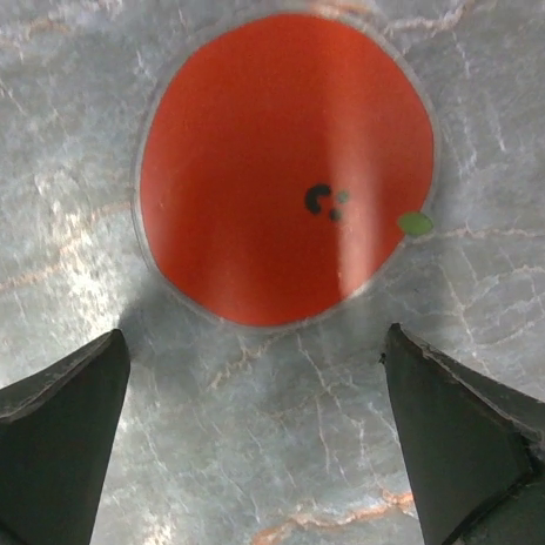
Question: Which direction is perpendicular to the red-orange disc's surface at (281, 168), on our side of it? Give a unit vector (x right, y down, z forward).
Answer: [0.01, 0.24, -0.97]

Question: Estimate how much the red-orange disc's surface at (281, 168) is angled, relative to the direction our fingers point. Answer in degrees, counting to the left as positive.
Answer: 1

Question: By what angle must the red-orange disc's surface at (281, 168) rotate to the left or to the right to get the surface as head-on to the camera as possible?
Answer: Turn it 2 degrees to the left

